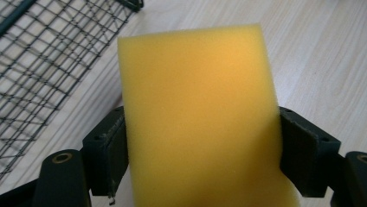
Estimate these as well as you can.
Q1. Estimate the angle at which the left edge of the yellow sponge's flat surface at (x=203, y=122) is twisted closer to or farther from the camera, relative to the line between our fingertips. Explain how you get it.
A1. Normal (right, down, forward): [0.04, -0.07, -1.00]
Line between the fingertips: [1.00, 0.00, 0.00]
Result: closer to the camera by 3°

